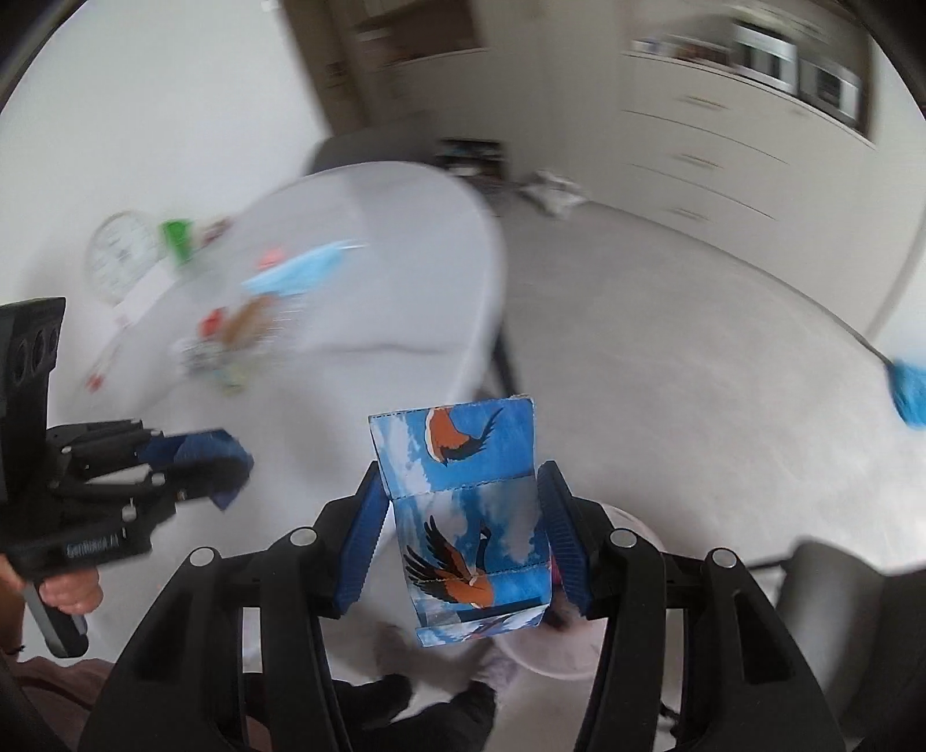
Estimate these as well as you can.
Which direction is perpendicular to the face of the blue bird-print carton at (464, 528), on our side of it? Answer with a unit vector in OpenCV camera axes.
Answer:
(0.10, -0.03, -0.99)
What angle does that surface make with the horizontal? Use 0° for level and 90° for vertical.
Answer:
38°
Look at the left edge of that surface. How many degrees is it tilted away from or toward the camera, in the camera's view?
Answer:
Toward by 6°
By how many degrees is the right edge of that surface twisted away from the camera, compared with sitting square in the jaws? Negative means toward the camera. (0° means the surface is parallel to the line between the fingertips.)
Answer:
5
